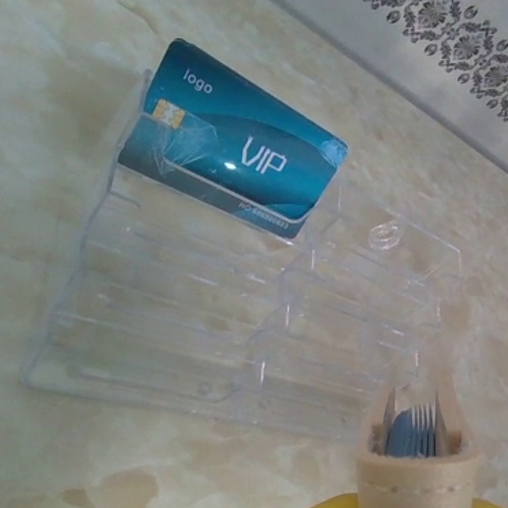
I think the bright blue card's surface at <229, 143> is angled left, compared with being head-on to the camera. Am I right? No
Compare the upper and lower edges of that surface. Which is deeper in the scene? Lower
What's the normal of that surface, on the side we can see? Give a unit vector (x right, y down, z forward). (0.26, 0.43, -0.87)
